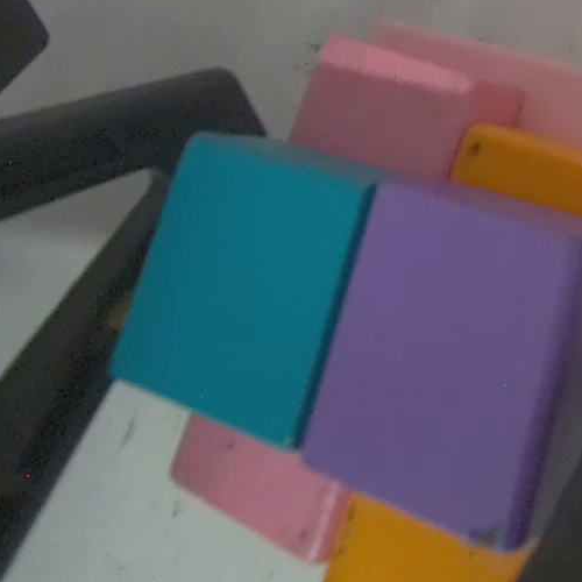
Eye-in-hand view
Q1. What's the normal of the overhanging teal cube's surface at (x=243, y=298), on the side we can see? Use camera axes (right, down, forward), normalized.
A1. [-0.71, 0.01, -0.71]

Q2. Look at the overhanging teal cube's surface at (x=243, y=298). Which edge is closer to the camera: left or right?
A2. The right edge.

